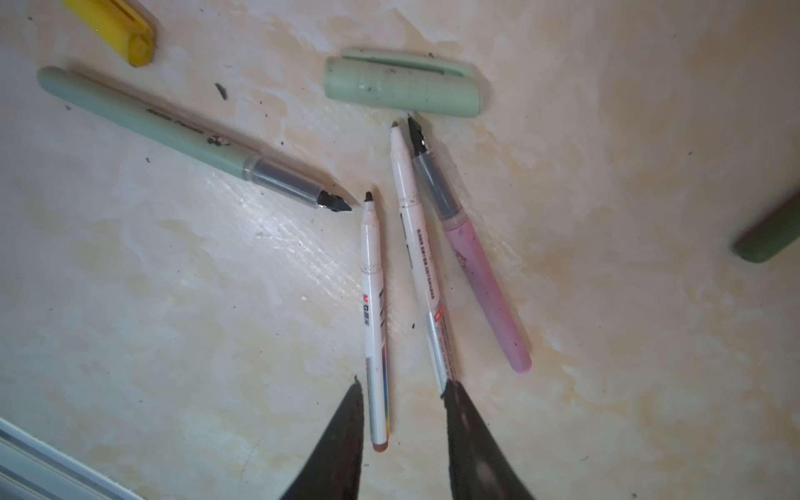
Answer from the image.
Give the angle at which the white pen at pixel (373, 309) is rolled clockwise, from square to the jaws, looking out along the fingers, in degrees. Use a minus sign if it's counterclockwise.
-1
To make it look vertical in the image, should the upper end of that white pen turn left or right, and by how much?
Turn it right by 3°.
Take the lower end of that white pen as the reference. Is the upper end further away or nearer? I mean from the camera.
Nearer.
